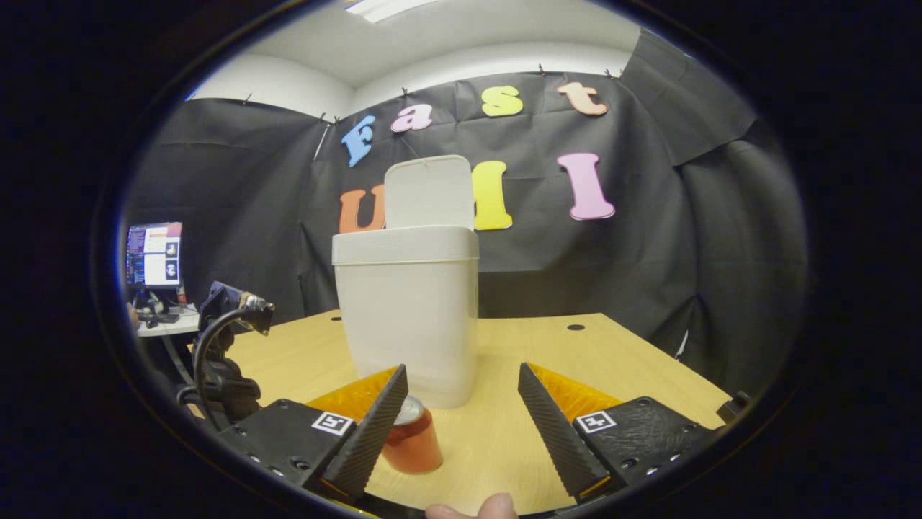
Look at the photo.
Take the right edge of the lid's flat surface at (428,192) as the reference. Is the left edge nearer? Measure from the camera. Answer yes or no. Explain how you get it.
Normal (right, down, forward): x=-0.19, y=0.12, z=-0.97
Result: no
